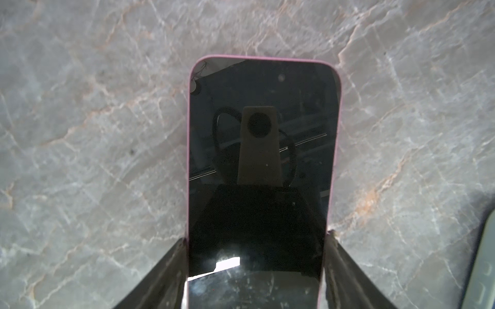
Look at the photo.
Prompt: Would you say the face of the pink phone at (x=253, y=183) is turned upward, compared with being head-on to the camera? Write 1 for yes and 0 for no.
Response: 0

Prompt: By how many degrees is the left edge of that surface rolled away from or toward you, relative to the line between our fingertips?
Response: Toward by 1°

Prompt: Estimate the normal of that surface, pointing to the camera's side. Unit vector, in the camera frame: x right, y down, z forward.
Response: [-0.01, 0.14, -0.99]

